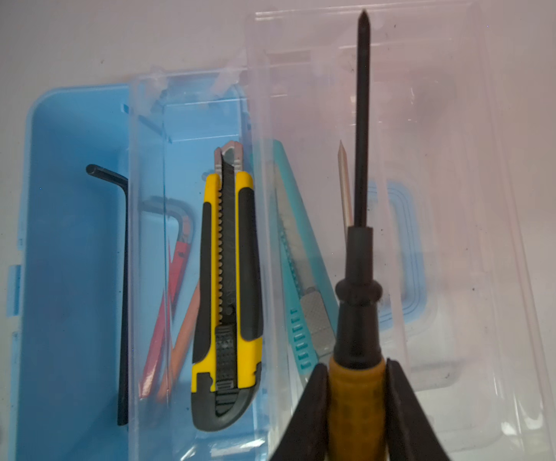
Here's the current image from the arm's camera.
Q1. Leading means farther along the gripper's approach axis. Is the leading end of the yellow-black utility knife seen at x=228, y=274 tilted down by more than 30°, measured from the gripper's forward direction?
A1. No

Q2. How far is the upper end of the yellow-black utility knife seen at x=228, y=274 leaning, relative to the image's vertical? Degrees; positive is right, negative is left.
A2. 1

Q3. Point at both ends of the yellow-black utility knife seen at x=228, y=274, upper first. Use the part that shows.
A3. x=231, y=141 and x=225, y=428

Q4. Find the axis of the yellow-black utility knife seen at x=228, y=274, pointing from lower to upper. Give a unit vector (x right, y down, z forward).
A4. [-0.01, -0.98, 0.20]

